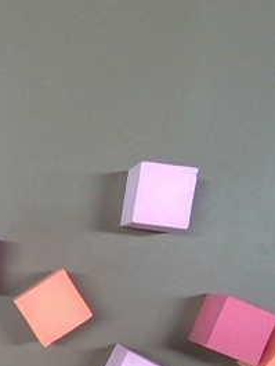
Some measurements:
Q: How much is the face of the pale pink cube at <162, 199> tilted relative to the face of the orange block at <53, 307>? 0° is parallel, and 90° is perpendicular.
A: 1°
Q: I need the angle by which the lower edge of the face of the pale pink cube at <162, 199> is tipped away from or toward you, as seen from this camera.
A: toward me by 7°
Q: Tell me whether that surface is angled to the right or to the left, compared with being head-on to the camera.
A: to the right
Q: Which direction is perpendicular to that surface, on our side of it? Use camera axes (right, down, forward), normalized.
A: x=0.24, y=-0.15, z=-0.96
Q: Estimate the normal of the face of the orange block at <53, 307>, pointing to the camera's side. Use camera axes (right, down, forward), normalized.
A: x=0.24, y=-0.16, z=-0.96
